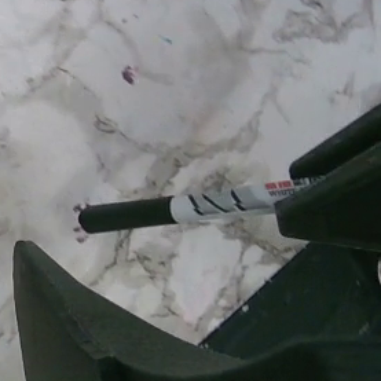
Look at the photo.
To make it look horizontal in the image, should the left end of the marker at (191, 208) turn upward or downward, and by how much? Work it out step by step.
Ends: left (79, 223); right (322, 191)
Result: Turn it 8° up

